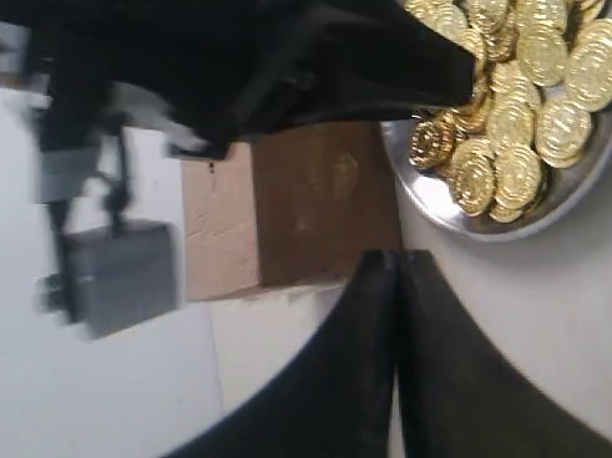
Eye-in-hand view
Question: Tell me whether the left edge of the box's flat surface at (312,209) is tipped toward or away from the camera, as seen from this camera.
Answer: toward

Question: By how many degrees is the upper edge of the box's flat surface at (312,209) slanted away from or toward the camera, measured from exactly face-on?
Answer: away by 13 deg

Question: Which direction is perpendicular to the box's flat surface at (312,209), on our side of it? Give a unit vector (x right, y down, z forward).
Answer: [0.46, -0.17, -0.87]

